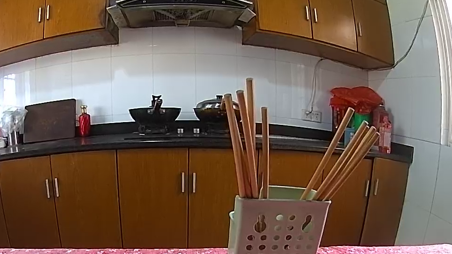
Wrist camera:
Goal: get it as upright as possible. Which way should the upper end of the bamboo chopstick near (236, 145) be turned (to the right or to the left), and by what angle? Turn it to the right by 10°
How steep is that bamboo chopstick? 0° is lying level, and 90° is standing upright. 58°
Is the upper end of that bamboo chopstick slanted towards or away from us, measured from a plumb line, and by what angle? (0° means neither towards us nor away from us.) Towards us by 31°
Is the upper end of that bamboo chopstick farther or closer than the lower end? Closer
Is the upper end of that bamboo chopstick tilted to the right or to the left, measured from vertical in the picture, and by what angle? To the left by 9°
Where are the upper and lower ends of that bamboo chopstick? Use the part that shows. (227, 94) and (243, 197)
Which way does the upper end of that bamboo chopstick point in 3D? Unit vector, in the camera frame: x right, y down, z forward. [-0.14, -0.85, -0.50]
